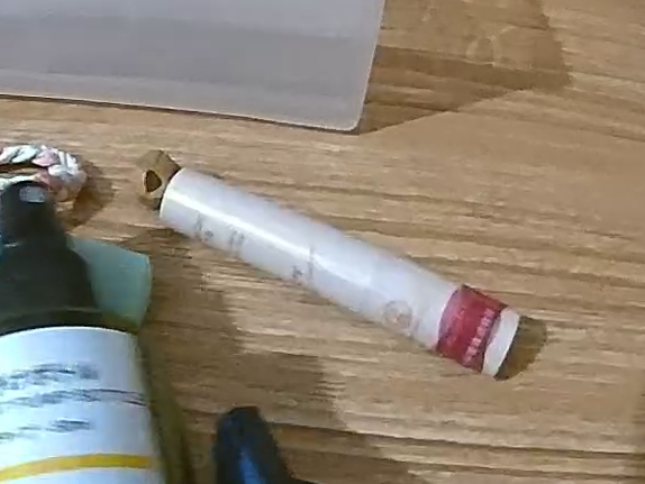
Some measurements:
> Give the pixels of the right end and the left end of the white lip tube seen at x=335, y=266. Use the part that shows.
x=523, y=359 and x=141, y=178
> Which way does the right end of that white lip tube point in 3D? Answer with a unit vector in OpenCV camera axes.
[0.89, 0.40, -0.22]
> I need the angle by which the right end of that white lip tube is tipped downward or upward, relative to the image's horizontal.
Downward by 25 degrees
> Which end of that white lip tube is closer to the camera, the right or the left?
The right end
